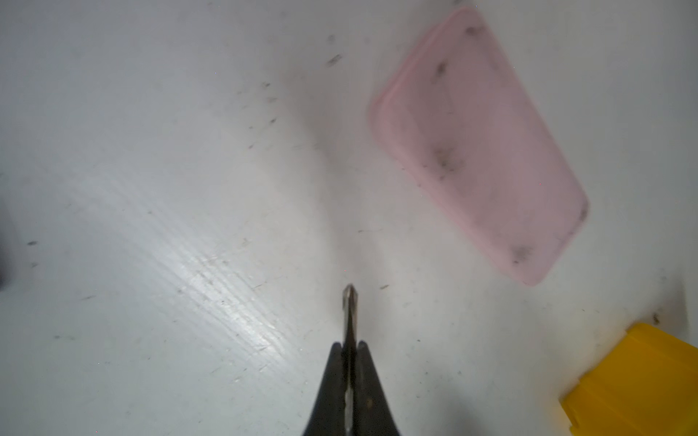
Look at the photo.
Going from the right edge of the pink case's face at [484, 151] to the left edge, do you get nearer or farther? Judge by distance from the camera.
nearer

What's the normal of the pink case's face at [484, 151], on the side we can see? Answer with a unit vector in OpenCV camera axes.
[0.29, 0.25, -0.92]

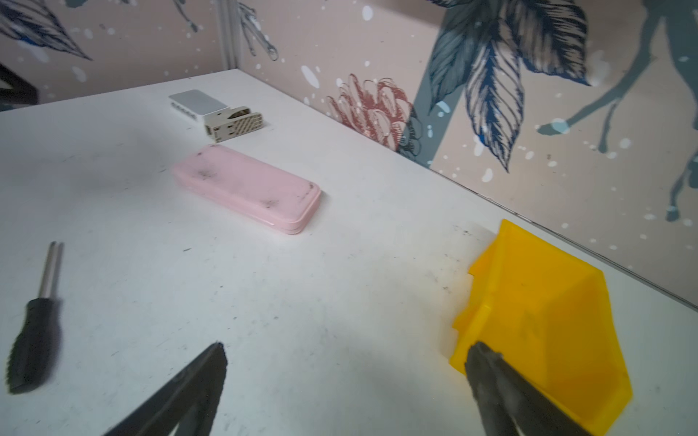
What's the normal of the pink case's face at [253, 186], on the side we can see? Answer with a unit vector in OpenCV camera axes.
[0.19, -0.69, -0.70]

